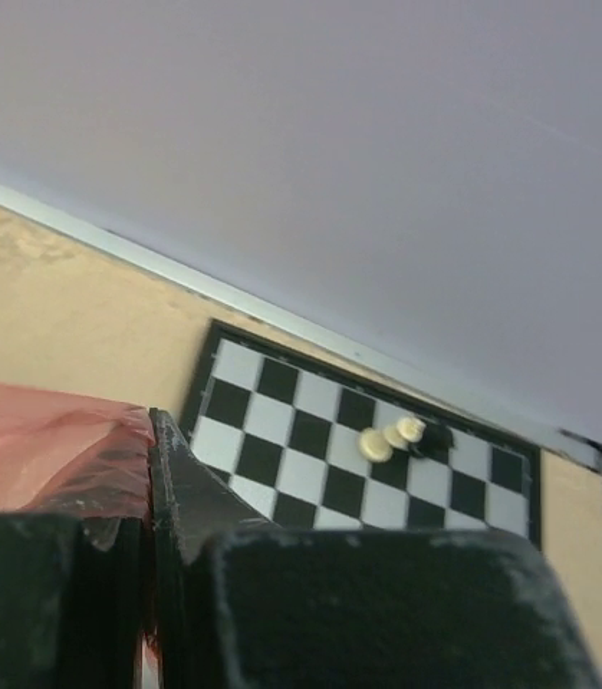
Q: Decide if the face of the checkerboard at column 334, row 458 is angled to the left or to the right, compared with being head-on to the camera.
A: To the right.
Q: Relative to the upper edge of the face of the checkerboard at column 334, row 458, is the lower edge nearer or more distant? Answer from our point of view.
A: Nearer.
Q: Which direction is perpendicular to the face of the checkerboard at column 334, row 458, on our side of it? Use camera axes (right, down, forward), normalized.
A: [0.42, -0.42, -0.80]
